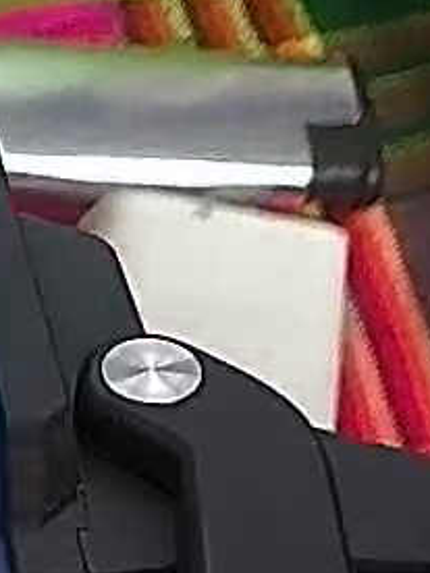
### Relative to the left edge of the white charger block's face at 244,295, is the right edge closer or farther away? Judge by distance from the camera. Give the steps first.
Normal (right, down, forward): x=0.35, y=-0.26, z=-0.90
Result: farther away

